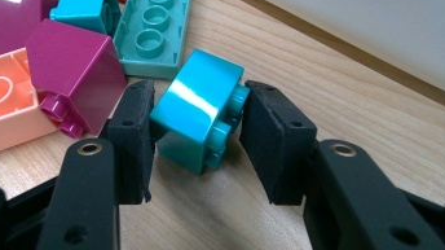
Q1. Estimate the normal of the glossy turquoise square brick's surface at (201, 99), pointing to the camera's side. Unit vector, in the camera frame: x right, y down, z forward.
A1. (0.07, -0.42, -0.90)

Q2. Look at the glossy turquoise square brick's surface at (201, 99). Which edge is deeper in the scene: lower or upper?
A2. the upper edge

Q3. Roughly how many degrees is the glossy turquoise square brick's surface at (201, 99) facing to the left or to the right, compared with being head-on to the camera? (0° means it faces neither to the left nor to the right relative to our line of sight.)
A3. 0°

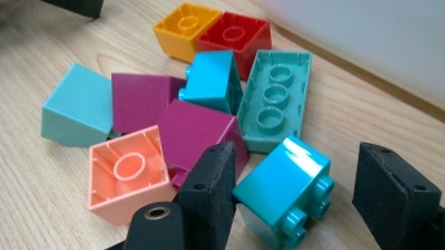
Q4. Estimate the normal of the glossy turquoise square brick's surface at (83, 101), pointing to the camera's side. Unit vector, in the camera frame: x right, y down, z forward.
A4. (0.46, -0.41, -0.79)

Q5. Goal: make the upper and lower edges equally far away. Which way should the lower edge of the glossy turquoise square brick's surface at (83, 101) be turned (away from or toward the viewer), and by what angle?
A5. turn it 28° away from the viewer

